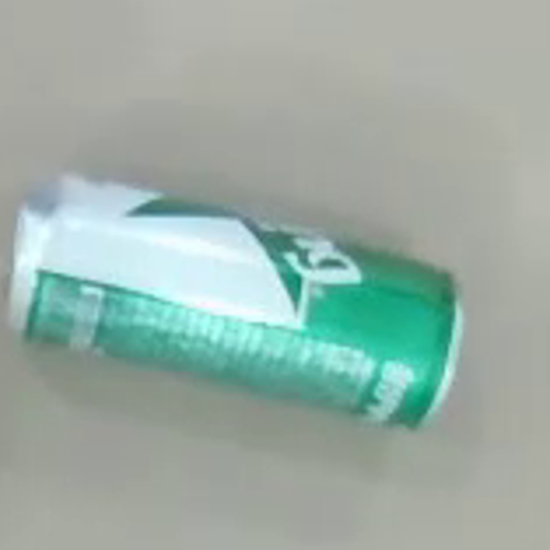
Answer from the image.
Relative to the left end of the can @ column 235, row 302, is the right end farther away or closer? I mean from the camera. farther away
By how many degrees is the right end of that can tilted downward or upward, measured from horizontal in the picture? 15 deg downward
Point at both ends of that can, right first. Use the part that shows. column 456, row 365 and column 12, row 247
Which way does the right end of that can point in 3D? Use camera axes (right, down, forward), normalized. (0.96, 0.24, 0.16)
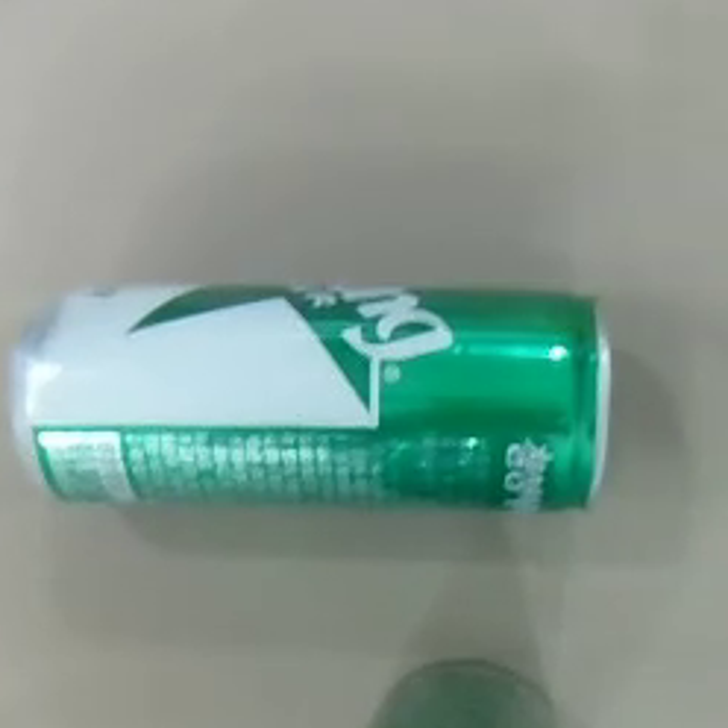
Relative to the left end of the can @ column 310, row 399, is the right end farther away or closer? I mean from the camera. closer
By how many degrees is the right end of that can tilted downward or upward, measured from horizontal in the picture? 1 deg downward
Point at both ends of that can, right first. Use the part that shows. column 608, row 409 and column 12, row 399
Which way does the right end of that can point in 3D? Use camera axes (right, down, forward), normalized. (0.99, 0.02, -0.10)
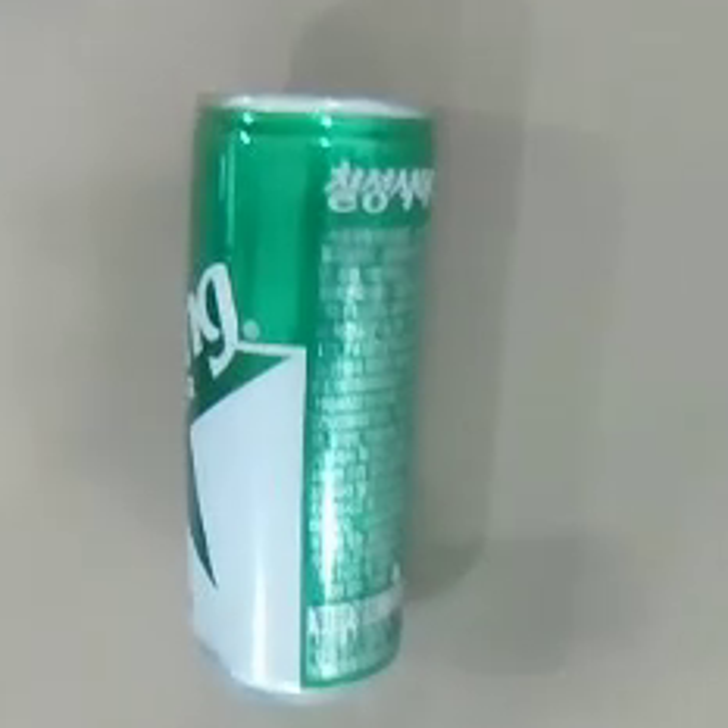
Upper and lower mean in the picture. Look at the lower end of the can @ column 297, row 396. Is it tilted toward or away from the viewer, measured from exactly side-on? away from the viewer
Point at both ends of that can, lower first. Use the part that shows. column 296, row 695 and column 311, row 98
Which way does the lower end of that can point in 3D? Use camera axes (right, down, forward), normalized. (-0.04, 0.97, 0.25)
